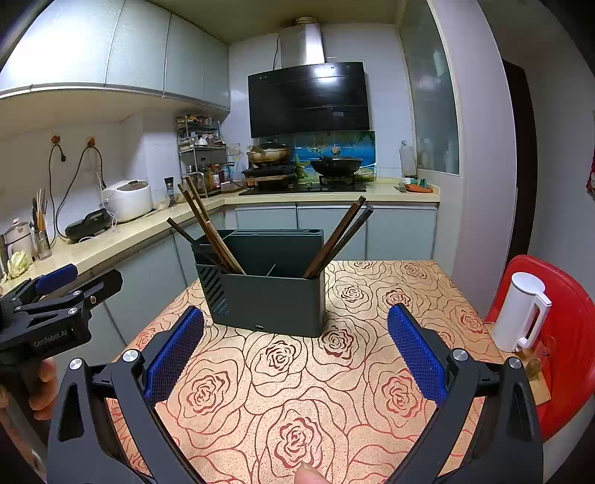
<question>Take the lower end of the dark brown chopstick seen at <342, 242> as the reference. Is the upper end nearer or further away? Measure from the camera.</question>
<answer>nearer</answer>
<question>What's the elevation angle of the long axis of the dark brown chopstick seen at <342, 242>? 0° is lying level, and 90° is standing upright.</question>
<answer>52 degrees</answer>
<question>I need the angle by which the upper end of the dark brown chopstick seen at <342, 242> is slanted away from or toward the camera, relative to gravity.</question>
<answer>17 degrees toward the camera</answer>
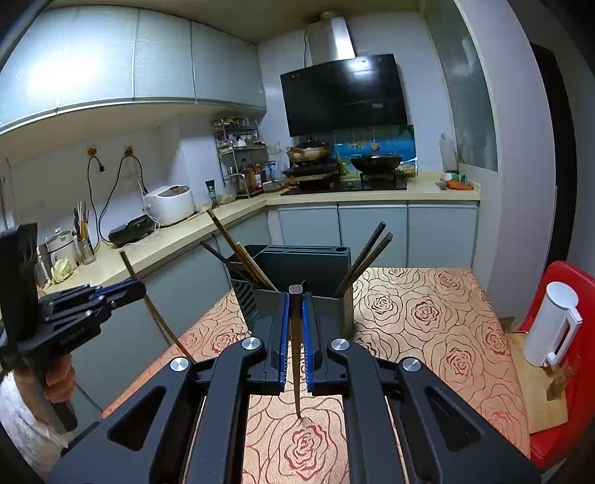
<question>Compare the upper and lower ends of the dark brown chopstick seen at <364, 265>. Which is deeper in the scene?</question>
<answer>the lower end</answer>
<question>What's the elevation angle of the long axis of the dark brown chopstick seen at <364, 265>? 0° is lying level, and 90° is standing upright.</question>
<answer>53 degrees</answer>
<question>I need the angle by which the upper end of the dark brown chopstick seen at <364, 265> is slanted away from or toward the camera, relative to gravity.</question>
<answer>24 degrees toward the camera</answer>
